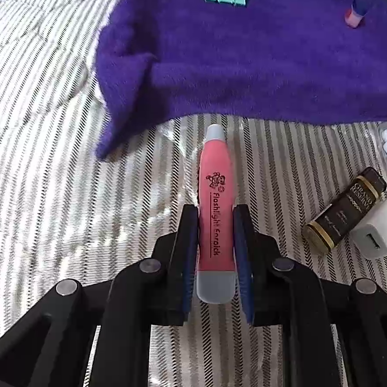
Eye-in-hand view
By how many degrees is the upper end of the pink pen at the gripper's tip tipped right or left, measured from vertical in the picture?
left by 1 deg

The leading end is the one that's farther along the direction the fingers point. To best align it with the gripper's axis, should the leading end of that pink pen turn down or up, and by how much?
turn it down by 43 deg

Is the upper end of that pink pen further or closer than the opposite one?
further

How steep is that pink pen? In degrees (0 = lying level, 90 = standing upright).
2 deg

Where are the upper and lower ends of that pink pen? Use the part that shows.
(214,124) and (218,303)

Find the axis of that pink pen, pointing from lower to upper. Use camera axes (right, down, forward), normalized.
(0.01, -0.93, 0.36)

